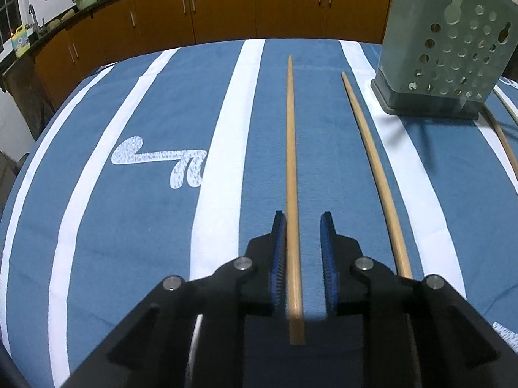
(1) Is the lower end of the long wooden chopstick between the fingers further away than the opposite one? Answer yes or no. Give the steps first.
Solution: Ends: lower (297, 345); upper (290, 55)
Axis, upper to lower (right, down, forward): x=-0.06, y=0.85, z=-0.53
Result: No.
